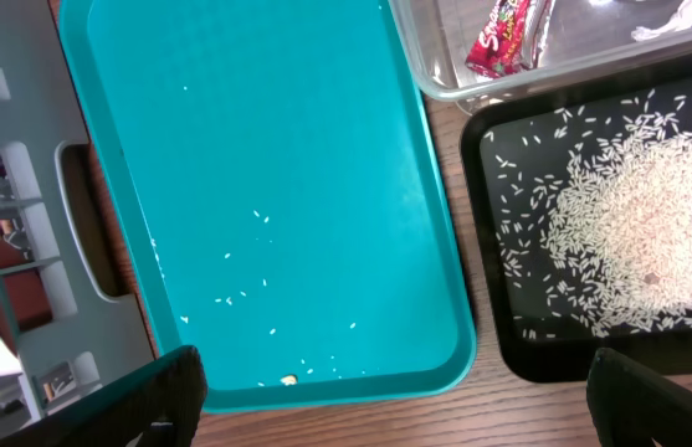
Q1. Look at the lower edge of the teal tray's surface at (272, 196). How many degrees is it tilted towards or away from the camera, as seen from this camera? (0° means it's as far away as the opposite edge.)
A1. 7 degrees away

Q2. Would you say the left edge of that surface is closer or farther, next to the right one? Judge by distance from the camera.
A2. Farther

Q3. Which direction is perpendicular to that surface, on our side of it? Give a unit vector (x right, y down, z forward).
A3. [-0.38, 0.16, -0.91]

